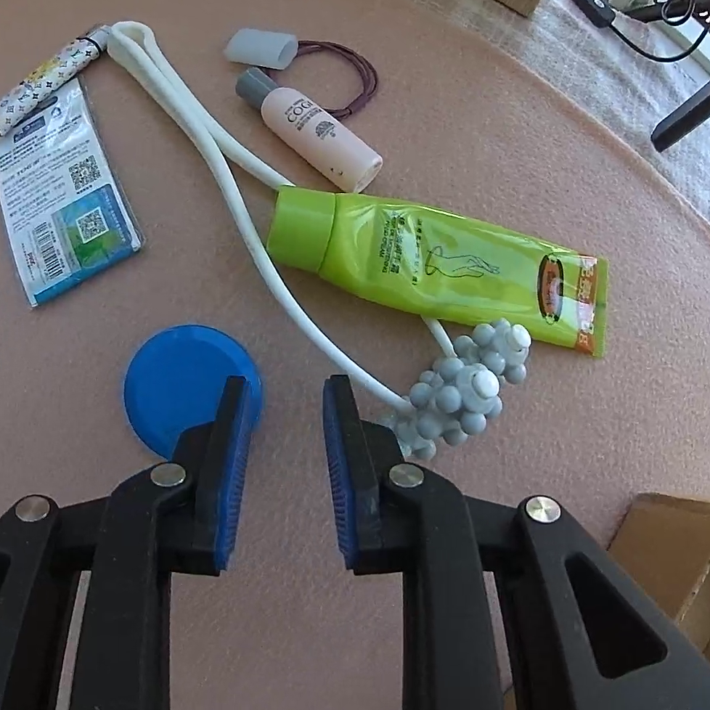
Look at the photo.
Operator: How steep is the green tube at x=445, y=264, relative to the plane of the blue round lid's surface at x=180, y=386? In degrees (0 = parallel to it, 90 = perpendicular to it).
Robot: 13°.
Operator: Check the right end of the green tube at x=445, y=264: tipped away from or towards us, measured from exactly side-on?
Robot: Away.
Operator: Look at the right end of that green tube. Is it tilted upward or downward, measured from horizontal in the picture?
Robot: Down.
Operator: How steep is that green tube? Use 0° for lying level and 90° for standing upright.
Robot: 12°.
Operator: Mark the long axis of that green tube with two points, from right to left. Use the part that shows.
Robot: x=614, y=312 and x=271, y=221
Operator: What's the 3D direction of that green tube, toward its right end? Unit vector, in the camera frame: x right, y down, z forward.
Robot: [0.93, 0.17, 0.33]
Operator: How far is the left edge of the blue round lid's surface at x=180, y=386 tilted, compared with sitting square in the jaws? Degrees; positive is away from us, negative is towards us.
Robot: 2
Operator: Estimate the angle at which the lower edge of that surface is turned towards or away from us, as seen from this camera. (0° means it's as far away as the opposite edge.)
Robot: 2° towards.
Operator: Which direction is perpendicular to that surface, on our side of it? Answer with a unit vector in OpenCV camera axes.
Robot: [0.12, -0.11, -0.99]
